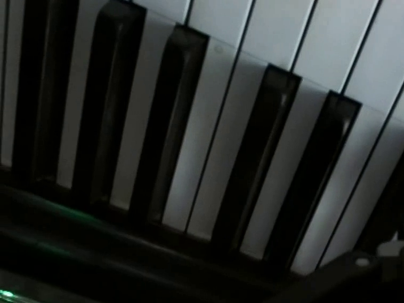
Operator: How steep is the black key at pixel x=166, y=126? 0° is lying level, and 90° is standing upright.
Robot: 2°
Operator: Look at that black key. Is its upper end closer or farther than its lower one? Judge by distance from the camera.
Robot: closer
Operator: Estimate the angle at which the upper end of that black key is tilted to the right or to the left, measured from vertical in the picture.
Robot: right by 14°
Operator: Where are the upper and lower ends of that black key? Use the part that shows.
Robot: x=190, y=29 and x=142, y=222
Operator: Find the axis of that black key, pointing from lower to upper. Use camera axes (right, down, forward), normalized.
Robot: x=0.26, y=-0.86, z=-0.44
